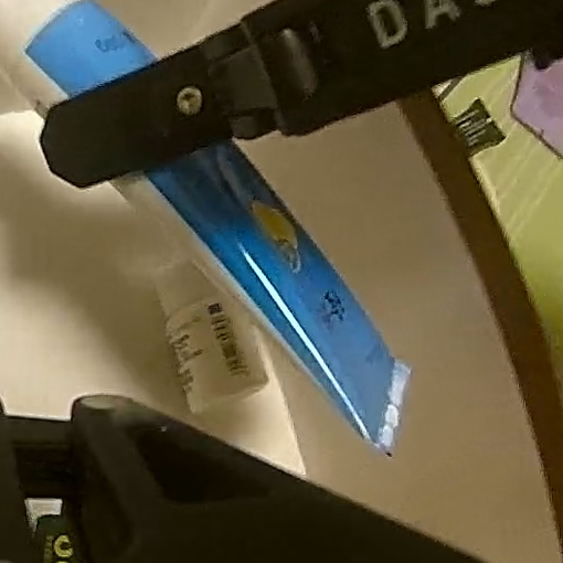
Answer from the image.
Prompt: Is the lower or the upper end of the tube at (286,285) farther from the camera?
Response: lower

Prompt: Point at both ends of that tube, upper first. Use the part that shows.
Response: (152,141) and (409,436)

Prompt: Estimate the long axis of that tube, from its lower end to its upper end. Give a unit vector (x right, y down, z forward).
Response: x=-0.59, y=-0.61, z=-0.52

